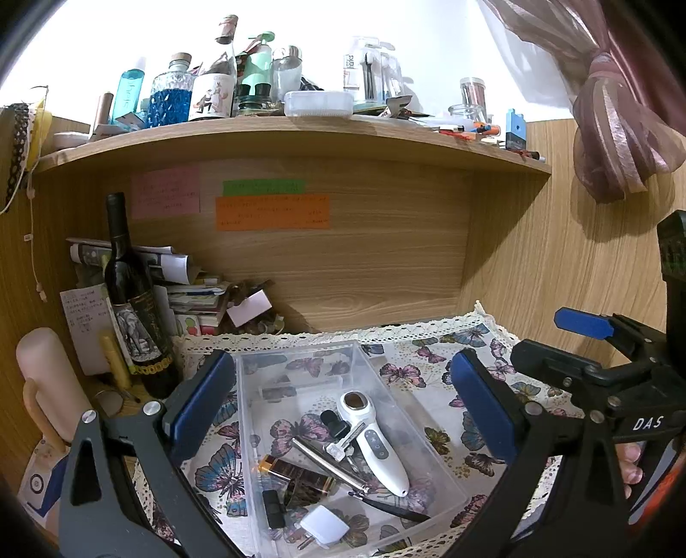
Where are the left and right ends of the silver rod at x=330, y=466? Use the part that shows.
x=292, y=438 and x=369, y=492
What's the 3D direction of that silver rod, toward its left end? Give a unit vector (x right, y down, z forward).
x=-0.78, y=-0.25, z=0.58
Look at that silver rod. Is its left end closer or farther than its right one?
Farther
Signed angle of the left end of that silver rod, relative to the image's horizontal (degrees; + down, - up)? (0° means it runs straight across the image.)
-35
